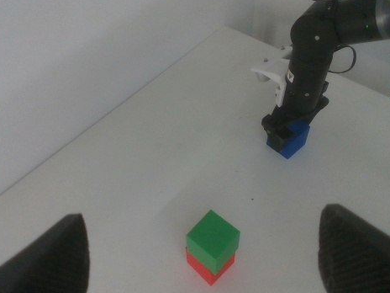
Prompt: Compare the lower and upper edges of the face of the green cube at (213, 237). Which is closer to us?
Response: lower

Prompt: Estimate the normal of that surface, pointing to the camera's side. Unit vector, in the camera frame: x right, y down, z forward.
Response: [-0.07, -0.61, -0.79]

